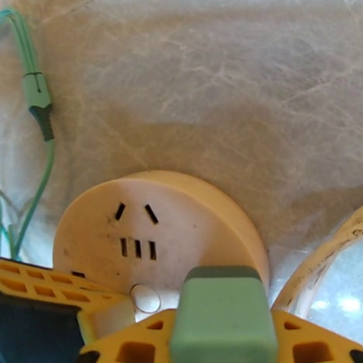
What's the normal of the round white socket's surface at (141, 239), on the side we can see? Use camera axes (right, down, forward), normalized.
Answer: (-0.29, 0.14, -0.95)
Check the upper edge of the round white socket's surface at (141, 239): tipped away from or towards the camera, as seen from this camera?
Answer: Towards the camera.
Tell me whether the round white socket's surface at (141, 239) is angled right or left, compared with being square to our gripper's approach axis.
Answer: Left.
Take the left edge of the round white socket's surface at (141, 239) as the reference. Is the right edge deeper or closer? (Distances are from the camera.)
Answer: Closer.
